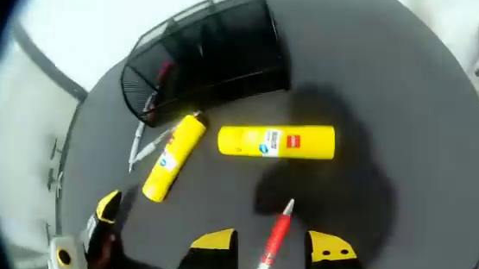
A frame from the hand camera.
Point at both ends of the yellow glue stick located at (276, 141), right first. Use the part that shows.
(334, 142) and (217, 140)
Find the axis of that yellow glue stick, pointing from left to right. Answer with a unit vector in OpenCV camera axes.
[0.91, 0.00, -0.42]
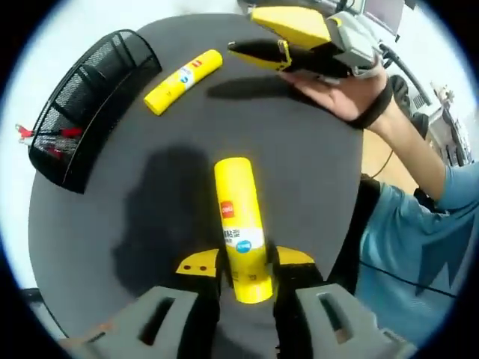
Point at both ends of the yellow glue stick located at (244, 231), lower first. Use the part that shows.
(257, 303) and (232, 157)
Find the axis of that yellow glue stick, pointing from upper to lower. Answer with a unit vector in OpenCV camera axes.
[0.16, 0.96, -0.22]
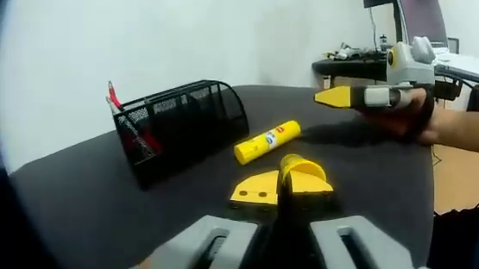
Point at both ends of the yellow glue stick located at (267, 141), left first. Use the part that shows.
(235, 156) and (299, 125)
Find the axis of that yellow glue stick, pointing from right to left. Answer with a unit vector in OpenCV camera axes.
[-0.87, 0.36, -0.35]
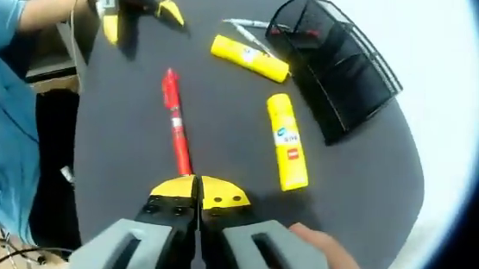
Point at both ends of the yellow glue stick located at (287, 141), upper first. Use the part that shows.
(275, 94) and (295, 188)
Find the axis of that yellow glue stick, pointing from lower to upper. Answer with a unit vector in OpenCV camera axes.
[-0.11, -0.92, 0.37]
